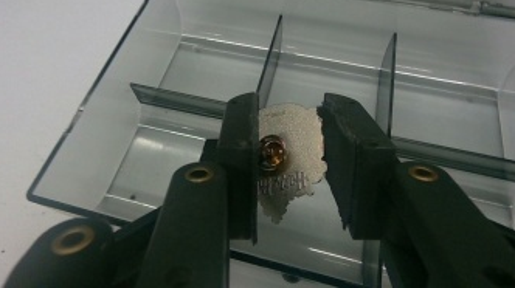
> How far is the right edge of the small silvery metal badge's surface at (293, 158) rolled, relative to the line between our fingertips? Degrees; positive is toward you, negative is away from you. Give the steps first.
Normal (right, down, forward): x=-0.03, y=-0.26, z=-0.96
Line between the fingertips: x=1.00, y=0.01, z=0.00
Result: 2
